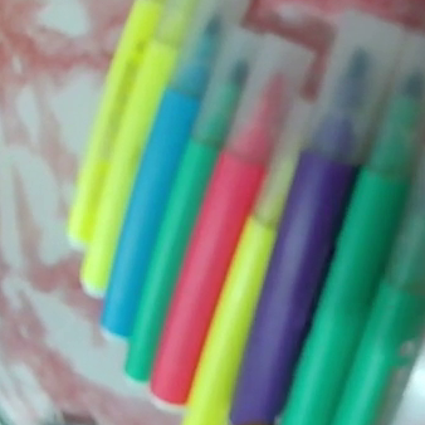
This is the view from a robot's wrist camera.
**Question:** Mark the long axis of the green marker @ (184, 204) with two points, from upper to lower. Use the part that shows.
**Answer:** (249, 31) and (136, 381)

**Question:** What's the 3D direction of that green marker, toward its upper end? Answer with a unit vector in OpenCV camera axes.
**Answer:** x=0.32, y=-0.88, z=-0.36

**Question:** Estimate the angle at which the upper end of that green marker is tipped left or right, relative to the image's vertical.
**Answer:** 18° right.

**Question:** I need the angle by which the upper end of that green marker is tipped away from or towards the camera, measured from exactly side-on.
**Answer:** 24° towards.

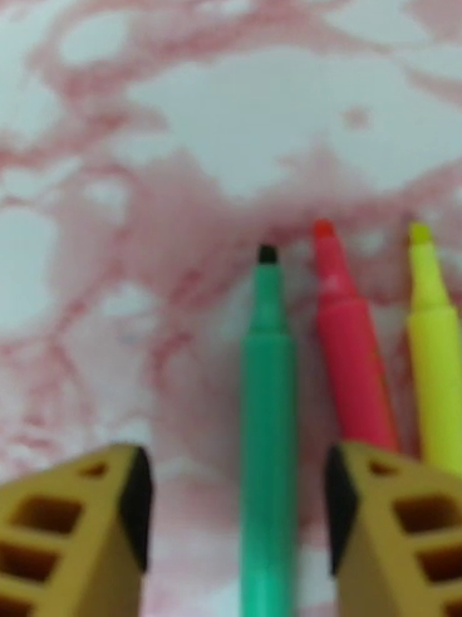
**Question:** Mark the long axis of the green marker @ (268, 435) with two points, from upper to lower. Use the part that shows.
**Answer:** (267, 245) and (266, 616)

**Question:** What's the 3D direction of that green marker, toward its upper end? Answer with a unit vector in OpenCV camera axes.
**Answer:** x=0.01, y=-0.99, z=0.16

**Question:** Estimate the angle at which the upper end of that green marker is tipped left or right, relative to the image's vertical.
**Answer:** 0°.

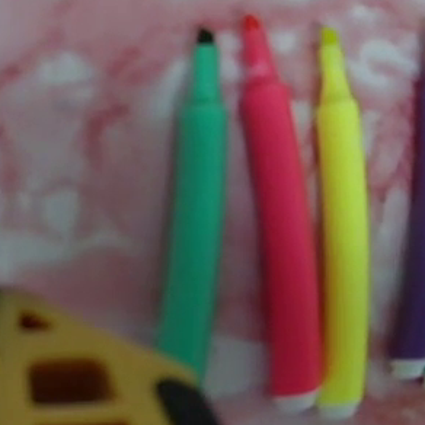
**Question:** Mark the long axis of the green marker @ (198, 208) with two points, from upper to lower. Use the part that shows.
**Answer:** (203, 29) and (176, 381)

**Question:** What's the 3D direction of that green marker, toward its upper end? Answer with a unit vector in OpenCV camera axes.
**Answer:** x=0.04, y=-0.99, z=0.15

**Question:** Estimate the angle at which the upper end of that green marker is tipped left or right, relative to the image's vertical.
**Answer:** 4° right.

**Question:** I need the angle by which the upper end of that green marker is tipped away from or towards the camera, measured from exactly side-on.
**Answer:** 10° away.

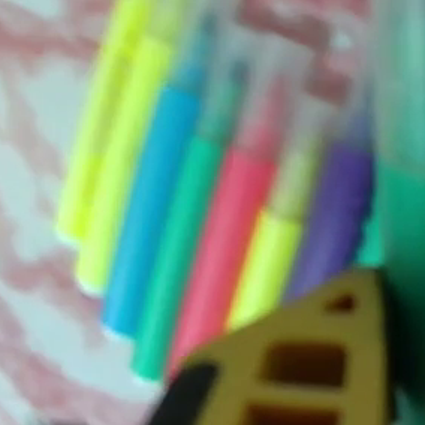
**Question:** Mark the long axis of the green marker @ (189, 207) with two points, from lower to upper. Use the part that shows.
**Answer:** (146, 380) and (246, 31)

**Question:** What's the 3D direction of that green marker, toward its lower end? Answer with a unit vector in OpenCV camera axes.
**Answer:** x=-0.30, y=0.90, z=0.31

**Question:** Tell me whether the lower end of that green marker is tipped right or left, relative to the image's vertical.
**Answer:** Left.

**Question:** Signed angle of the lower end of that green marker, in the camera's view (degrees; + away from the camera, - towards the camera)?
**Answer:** 20

